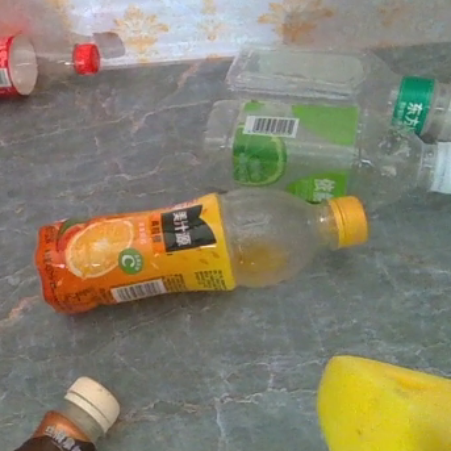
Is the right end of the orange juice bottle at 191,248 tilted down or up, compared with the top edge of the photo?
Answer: Up
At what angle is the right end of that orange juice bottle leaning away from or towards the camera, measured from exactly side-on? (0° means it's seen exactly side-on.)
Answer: Away by 1°
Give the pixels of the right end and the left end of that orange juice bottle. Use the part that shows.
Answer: 365,216 and 38,276
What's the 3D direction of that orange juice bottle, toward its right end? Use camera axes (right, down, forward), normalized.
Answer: x=0.98, y=-0.20, z=0.08
